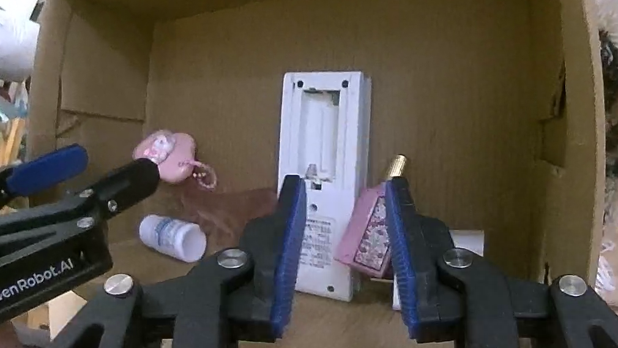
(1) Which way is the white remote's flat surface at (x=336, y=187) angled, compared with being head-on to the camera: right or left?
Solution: left
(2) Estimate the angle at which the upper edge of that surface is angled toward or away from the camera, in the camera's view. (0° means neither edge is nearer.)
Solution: toward by 6°
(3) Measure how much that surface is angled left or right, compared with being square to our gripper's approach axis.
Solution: left by 25°
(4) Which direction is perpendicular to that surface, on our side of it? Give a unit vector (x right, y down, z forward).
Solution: [-0.49, 0.06, -0.87]
